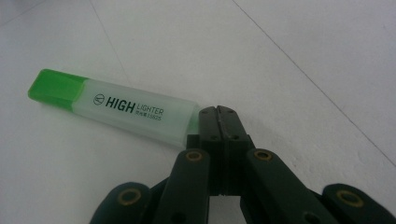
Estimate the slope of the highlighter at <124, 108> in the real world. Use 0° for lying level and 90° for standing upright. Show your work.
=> Ends: left <31, 81>; right <197, 129>
Axis, right to left (right, down, forward): x=-0.94, y=-0.25, z=0.25
Up: x=-0.18, y=-0.32, z=-0.93
Result: 1 degree.
